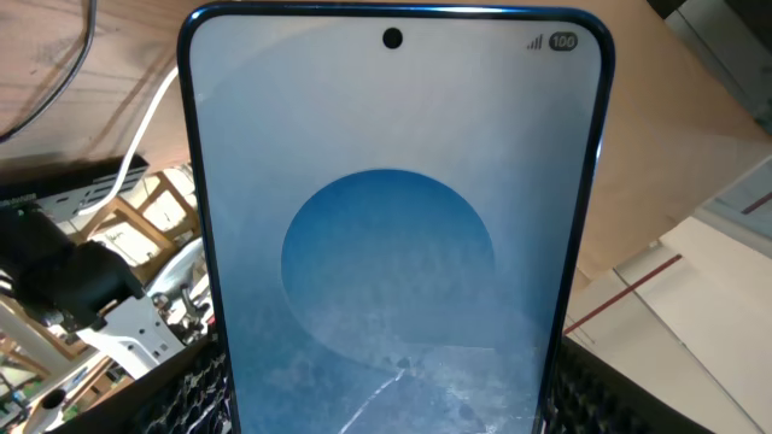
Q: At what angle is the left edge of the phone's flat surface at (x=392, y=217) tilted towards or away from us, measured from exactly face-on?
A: 2° away.
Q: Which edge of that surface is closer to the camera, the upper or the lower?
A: Upper.
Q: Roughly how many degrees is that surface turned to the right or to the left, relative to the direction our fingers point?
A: 2° left.
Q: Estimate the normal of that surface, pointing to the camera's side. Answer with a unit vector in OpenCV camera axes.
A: [-0.05, 0.29, -0.96]
